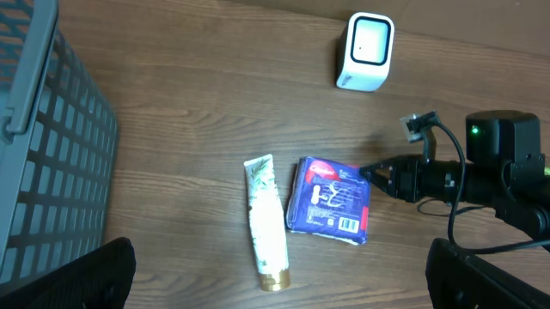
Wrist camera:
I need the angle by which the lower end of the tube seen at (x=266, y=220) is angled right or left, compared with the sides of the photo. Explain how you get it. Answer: Ends: lower (x=275, y=290); upper (x=258, y=156)
Result: Right by 7 deg.
